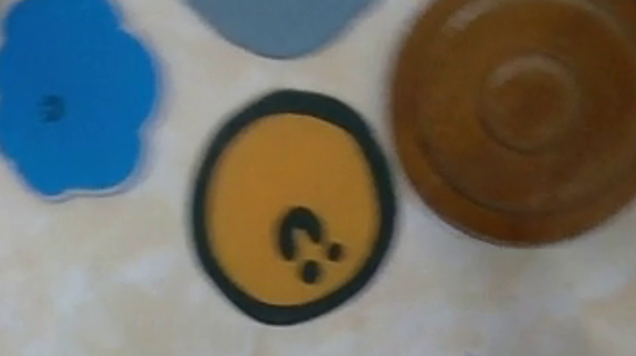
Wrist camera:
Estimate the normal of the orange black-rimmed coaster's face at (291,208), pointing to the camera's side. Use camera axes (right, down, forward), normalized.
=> (-0.10, -0.24, -0.97)
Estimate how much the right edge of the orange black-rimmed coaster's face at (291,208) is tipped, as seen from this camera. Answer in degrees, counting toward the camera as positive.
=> 7
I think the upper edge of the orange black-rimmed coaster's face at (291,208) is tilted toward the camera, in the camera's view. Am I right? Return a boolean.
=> False
